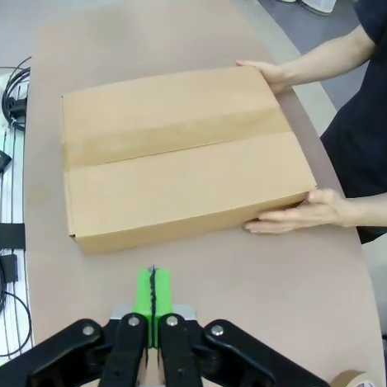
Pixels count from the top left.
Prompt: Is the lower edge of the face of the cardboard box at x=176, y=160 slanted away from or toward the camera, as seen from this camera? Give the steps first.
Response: Normal (right, down, forward): (0.12, -0.42, -0.90)
Result: Toward.

